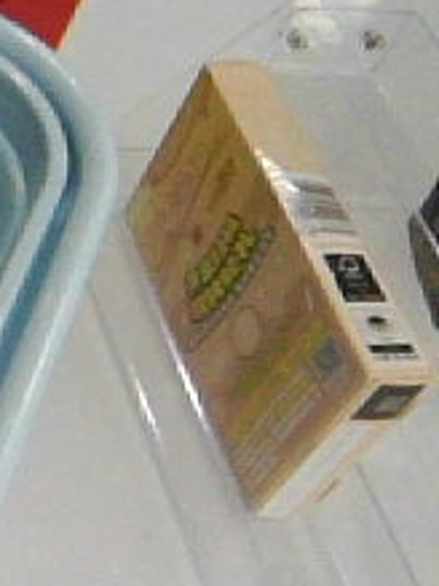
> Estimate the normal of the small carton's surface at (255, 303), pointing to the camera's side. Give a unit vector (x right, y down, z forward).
x=-0.85, y=-0.02, z=-0.52
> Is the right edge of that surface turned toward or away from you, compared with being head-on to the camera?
Toward.
